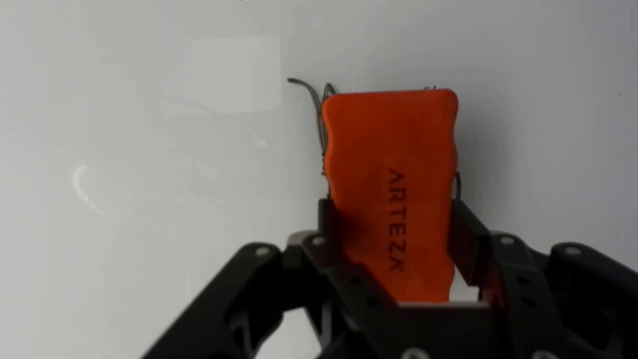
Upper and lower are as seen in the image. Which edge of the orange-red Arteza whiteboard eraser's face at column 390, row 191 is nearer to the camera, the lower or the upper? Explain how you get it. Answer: Normal (right, down, forward): (0.00, 0.18, -0.98)
Result: upper
